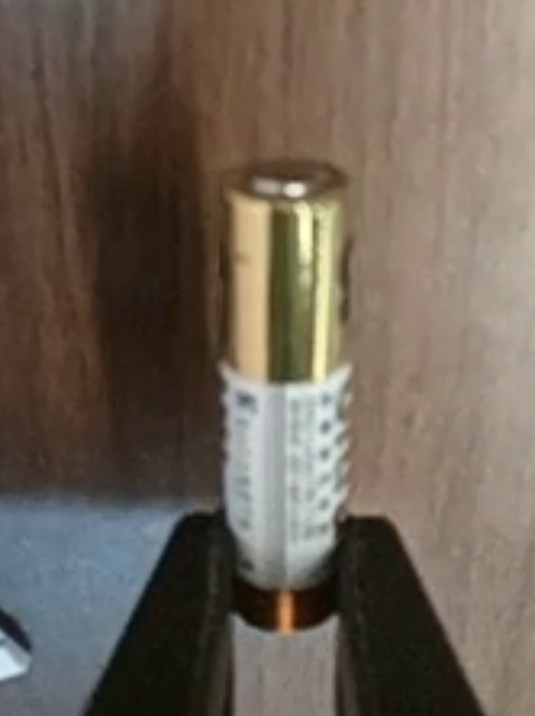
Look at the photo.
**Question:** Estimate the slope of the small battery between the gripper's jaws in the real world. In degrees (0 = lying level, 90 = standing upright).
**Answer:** 4 degrees.

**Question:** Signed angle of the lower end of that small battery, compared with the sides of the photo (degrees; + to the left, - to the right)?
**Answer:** 1

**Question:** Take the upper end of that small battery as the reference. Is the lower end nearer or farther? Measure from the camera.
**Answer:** Farther.

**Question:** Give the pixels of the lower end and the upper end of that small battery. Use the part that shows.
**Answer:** (280, 630) and (286, 162)

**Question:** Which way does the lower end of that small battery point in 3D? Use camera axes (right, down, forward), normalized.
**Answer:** (-0.01, 0.86, 0.51)

